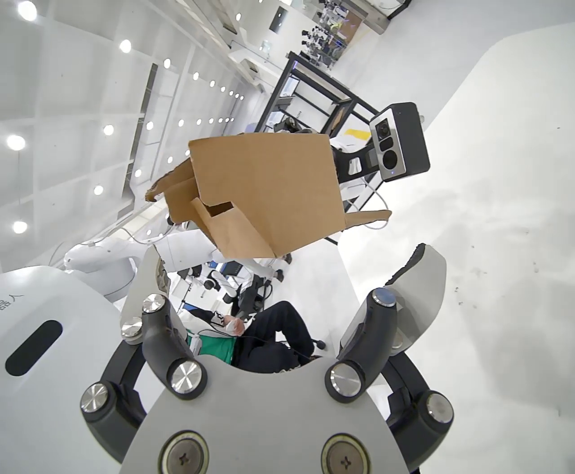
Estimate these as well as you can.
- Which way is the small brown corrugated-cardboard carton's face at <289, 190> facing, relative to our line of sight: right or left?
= Right.
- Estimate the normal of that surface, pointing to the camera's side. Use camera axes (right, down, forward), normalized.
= x=0.61, y=-0.02, z=-0.79
